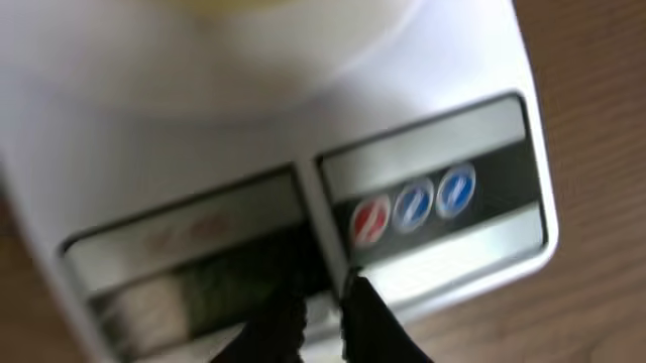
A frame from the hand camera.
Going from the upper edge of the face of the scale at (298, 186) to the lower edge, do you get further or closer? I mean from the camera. Further
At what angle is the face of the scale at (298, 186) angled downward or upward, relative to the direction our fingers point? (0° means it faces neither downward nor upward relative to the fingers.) Upward by 17 degrees
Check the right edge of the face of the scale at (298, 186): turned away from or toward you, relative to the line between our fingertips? Away from me
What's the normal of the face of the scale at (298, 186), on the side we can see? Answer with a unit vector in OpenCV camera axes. [0.14, 0.15, -0.98]
